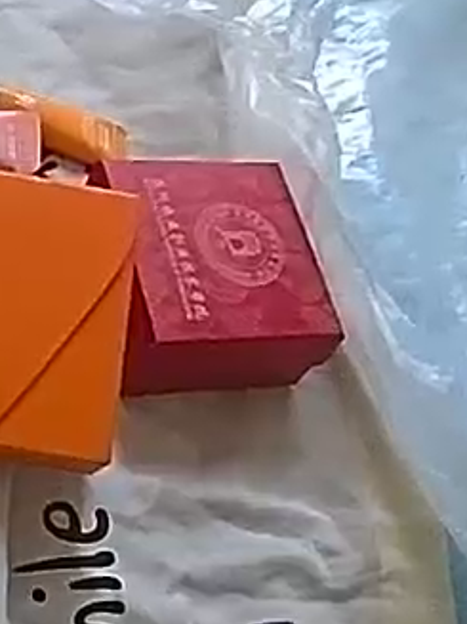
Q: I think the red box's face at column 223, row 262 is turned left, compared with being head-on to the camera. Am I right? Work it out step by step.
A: Normal (right, down, forward): (0.41, -0.52, -0.75)
Result: nope
